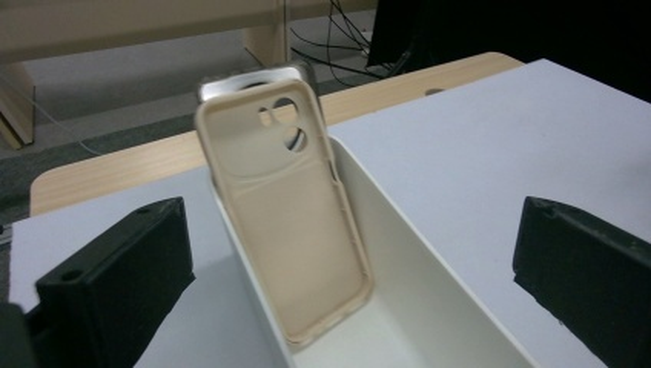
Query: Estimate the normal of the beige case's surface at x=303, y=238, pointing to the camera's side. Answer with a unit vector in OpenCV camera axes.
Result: [0.42, -0.02, -0.91]
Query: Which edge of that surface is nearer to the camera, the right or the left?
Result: Left
